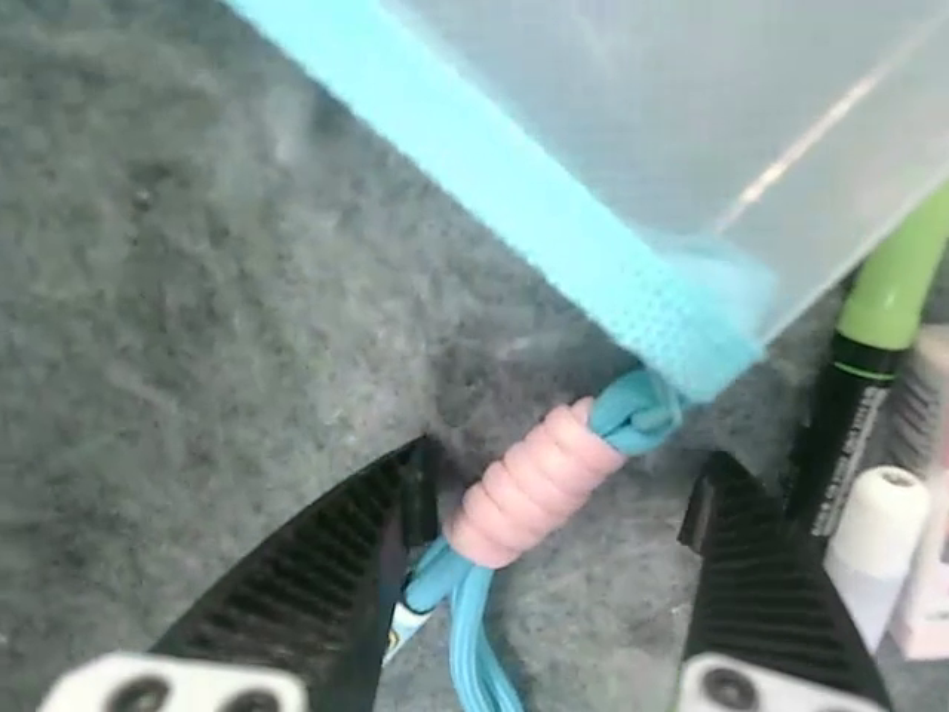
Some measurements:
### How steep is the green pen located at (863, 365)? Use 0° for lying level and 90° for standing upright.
3 degrees.

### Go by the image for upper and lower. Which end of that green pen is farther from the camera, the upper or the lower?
Lower.

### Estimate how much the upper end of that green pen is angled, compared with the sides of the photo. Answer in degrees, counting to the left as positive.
-22

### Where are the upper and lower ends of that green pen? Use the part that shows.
(936, 182) and (795, 535)

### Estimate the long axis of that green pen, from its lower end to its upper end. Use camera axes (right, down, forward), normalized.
[0.16, -0.92, -0.36]

